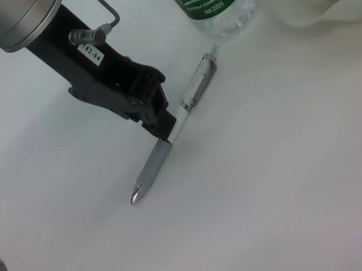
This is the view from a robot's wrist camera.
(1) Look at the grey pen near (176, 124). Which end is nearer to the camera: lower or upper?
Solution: lower
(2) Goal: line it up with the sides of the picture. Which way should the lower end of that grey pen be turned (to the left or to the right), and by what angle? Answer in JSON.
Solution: {"turn": "right", "degrees": 29}
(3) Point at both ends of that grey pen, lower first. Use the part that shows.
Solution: (132, 204) and (219, 47)
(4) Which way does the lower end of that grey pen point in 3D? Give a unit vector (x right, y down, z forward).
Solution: x=-0.47, y=0.85, z=-0.25
